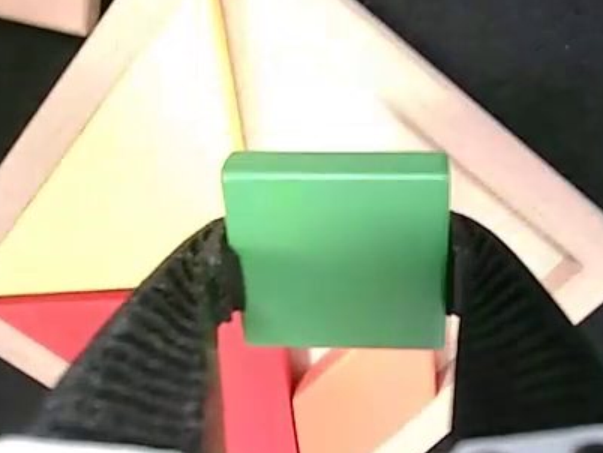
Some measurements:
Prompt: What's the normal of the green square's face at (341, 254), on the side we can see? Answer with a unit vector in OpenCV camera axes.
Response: x=-0.13, y=0.49, z=-0.86

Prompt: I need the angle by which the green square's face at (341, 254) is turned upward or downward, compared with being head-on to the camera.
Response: 32 deg down

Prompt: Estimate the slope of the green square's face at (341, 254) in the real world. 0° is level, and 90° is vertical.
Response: 4 deg

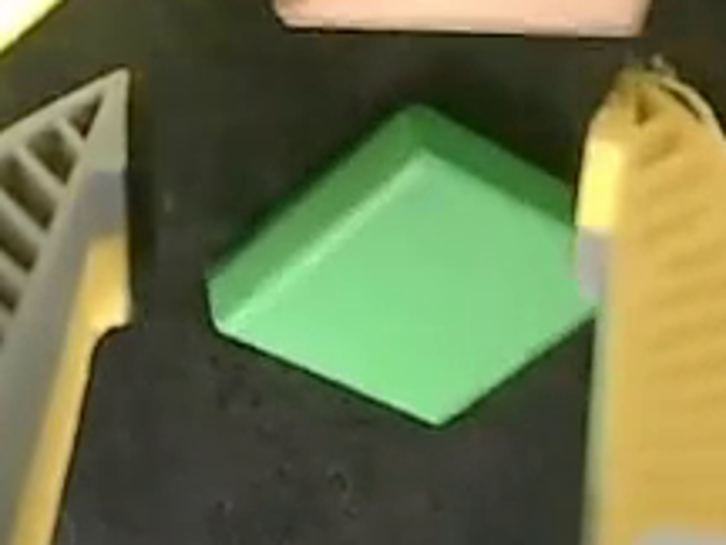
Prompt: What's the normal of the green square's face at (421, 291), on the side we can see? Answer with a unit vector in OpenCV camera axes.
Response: x=0.14, y=0.79, z=-0.59

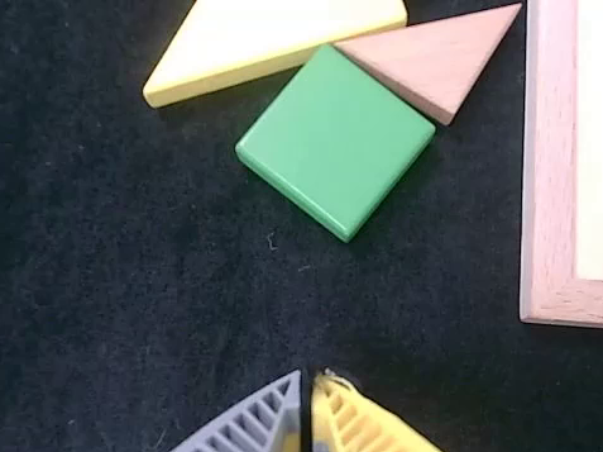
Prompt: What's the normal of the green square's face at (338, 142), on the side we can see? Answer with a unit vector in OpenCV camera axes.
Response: x=-0.01, y=-0.24, z=-0.97

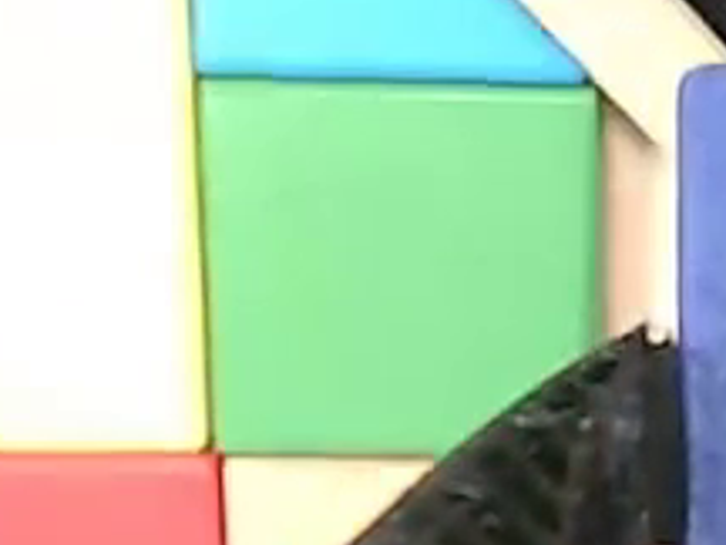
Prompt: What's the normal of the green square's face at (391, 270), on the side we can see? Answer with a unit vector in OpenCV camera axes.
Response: x=-0.23, y=0.27, z=-0.93

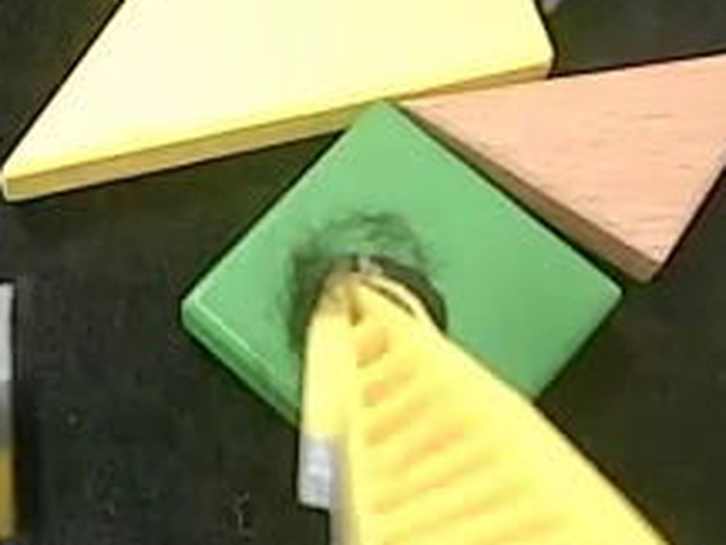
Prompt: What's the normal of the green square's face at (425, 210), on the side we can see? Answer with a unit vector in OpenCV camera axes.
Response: x=0.14, y=-0.27, z=-0.95

